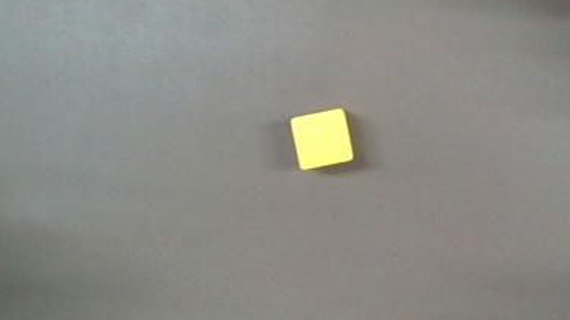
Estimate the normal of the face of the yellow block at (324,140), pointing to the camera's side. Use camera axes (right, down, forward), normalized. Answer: (-0.18, 0.03, -0.98)
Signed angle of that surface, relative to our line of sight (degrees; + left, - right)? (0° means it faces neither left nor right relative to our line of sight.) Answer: 7
